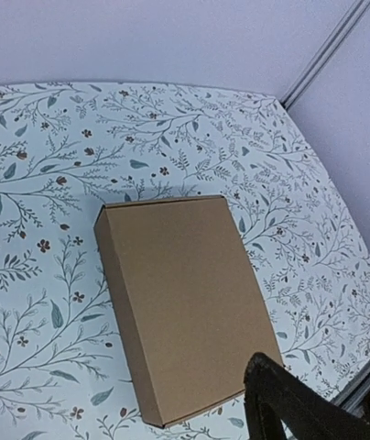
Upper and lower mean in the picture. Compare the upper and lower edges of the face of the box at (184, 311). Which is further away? upper
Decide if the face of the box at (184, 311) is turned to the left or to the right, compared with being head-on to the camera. right
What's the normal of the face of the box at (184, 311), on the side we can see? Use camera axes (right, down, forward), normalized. x=0.43, y=-0.46, z=-0.78
